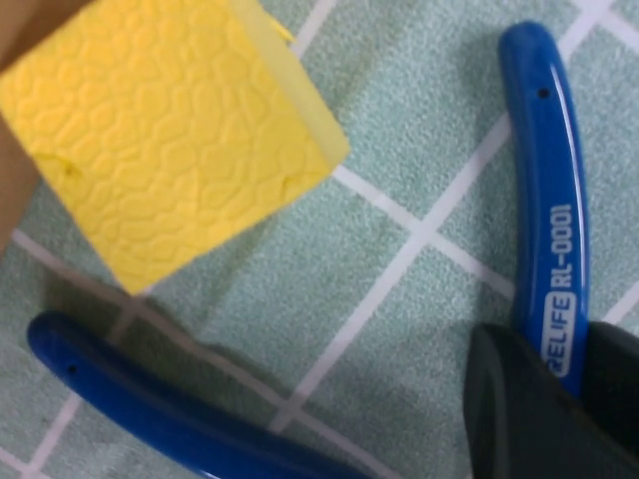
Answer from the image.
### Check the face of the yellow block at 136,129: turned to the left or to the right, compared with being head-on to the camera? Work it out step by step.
Normal (right, down, forward): x=-0.11, y=0.24, z=-0.96
Result: Left.

